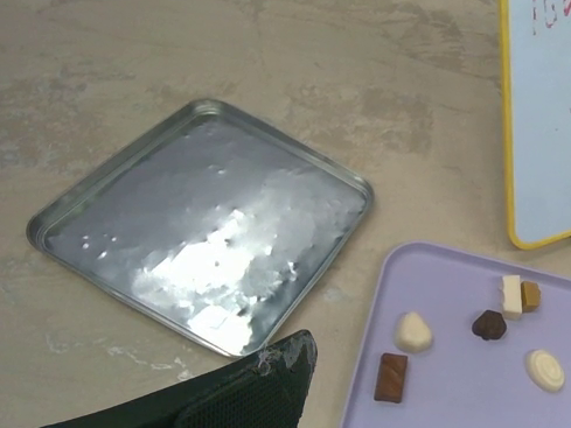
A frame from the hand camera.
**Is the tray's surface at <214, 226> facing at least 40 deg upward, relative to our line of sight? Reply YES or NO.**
NO

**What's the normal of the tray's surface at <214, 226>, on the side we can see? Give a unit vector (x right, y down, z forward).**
[-0.06, -0.52, -0.85]

